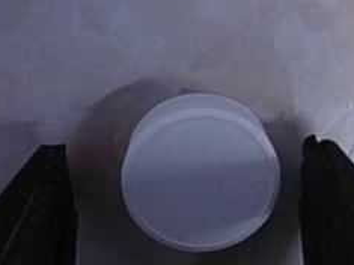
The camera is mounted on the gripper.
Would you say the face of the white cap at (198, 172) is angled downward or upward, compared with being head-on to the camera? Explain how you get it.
Normal (right, down, forward): (-0.01, 0.24, -0.97)
Result: downward
